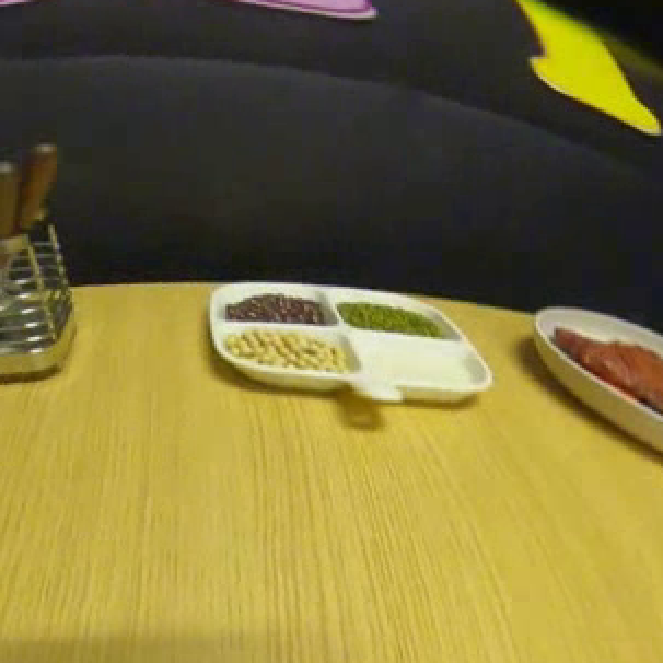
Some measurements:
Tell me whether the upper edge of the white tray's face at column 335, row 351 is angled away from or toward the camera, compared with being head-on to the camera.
away
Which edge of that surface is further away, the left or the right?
right
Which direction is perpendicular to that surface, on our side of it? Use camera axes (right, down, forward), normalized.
[0.08, -0.91, -0.41]
